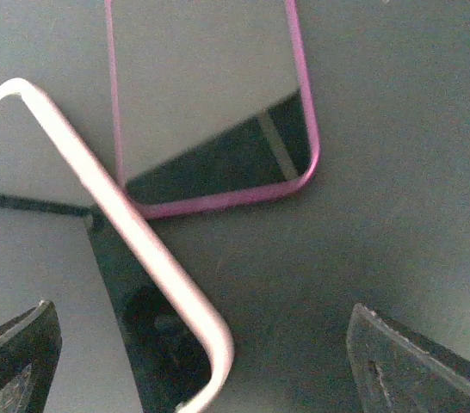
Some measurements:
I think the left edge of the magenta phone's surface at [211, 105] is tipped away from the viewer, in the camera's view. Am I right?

Yes

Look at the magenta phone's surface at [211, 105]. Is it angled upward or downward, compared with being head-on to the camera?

Up

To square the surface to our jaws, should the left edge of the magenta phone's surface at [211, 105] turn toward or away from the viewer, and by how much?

Turn it 18 degrees toward the viewer

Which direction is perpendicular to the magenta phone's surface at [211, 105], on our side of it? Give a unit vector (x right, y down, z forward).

[-0.22, -0.16, -0.96]

